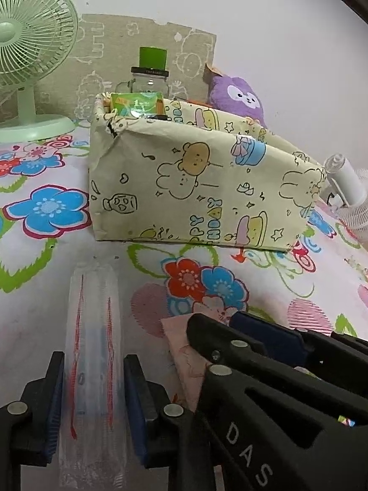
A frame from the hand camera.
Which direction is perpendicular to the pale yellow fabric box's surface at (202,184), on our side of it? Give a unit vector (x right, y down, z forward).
(0.26, 0.67, -0.69)
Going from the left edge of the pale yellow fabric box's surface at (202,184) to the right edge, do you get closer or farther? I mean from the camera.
Farther
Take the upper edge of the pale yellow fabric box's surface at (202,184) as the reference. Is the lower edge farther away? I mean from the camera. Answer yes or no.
Yes
